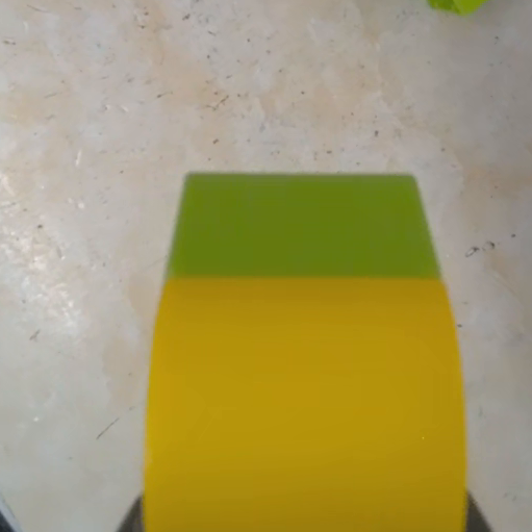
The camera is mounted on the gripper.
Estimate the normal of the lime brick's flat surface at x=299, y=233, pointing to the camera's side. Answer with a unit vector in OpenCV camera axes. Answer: [-0.01, -0.76, -0.65]
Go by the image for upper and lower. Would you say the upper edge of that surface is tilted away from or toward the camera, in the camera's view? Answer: Away.
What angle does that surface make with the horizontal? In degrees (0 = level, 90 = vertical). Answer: 74 deg.
